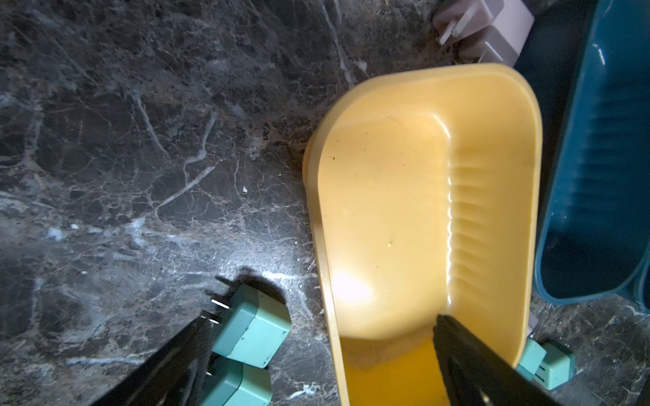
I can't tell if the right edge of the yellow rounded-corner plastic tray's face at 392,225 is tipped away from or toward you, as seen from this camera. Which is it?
Away.

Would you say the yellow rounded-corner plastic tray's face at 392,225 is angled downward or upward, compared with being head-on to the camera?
Down.

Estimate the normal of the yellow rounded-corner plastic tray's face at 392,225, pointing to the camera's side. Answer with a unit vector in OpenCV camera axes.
[0.29, 0.21, -0.93]

